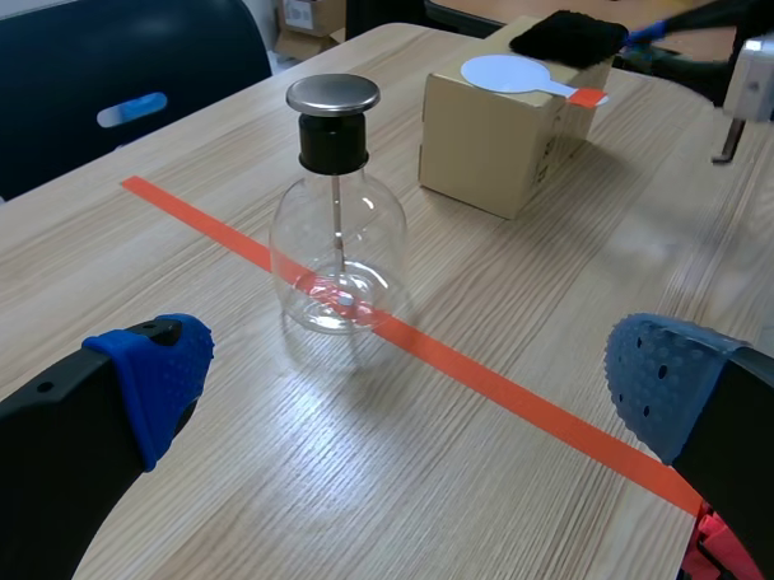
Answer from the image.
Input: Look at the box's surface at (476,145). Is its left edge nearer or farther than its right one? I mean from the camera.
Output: farther
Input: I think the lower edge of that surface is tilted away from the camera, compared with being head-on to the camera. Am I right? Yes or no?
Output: yes
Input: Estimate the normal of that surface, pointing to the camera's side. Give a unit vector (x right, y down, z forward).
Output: [-0.56, 0.57, -0.60]
